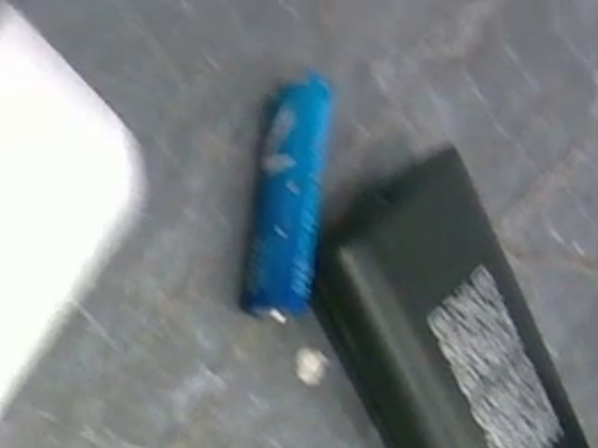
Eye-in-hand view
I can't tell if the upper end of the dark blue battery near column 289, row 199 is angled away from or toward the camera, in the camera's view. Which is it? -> away
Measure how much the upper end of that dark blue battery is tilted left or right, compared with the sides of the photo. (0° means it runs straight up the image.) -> right by 8 degrees
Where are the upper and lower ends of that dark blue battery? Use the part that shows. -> column 308, row 72 and column 272, row 316
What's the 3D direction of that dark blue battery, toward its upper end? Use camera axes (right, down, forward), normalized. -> (0.08, -0.95, 0.29)
